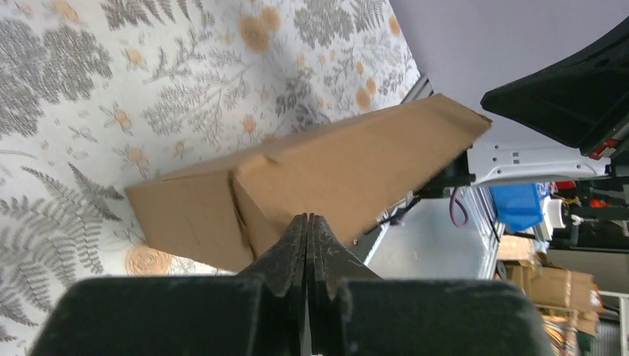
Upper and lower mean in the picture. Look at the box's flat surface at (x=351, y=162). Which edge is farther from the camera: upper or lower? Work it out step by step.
Normal (right, down, forward): [0.36, -0.64, -0.68]
Result: upper
